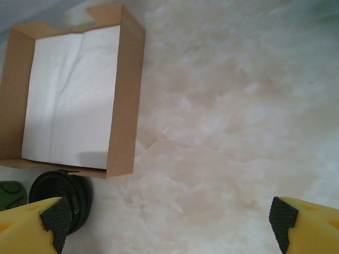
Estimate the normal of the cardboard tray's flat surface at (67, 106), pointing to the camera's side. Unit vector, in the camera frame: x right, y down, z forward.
(-0.35, -0.11, -0.93)
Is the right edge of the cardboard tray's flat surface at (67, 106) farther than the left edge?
no
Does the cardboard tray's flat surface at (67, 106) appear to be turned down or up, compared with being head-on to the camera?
up
